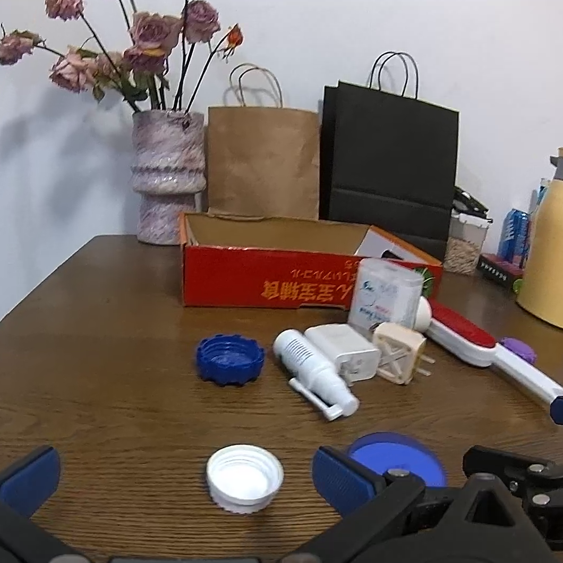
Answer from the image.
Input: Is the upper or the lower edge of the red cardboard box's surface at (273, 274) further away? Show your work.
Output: Normal (right, down, forward): x=0.23, y=0.38, z=-0.89
Result: lower
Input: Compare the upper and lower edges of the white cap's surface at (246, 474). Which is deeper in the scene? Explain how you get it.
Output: Normal (right, down, forward): x=0.13, y=-0.93, z=-0.34
Result: upper
